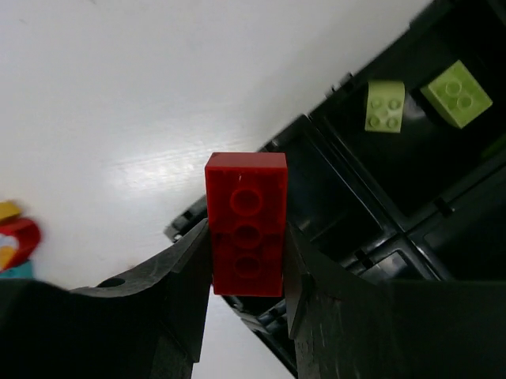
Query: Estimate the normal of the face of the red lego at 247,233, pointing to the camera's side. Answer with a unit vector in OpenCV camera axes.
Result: (-0.02, 0.34, -0.94)
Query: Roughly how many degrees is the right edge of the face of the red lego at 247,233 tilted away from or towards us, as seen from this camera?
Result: 2 degrees towards us
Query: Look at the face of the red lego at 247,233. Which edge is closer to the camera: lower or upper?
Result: the upper edge
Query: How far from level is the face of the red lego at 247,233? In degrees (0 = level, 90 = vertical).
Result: 11 degrees
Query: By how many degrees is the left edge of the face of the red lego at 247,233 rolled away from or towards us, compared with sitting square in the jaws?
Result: 0 degrees
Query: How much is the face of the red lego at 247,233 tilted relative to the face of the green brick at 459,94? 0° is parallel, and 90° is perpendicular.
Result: 13 degrees
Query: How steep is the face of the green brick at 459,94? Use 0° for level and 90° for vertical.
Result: 2 degrees
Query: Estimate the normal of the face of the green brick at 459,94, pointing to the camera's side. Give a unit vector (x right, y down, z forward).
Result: (-0.17, 0.16, -0.97)
